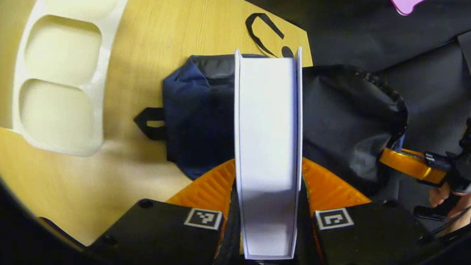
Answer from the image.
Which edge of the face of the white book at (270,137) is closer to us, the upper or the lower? upper
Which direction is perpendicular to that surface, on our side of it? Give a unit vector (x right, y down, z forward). (-0.14, 0.16, -0.98)
